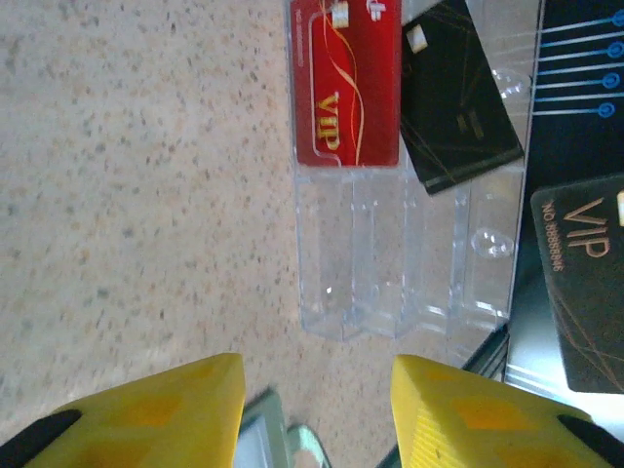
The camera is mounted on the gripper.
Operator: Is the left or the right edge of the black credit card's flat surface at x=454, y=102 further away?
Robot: Left
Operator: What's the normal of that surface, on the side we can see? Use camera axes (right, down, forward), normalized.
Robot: (-0.48, 0.24, -0.85)
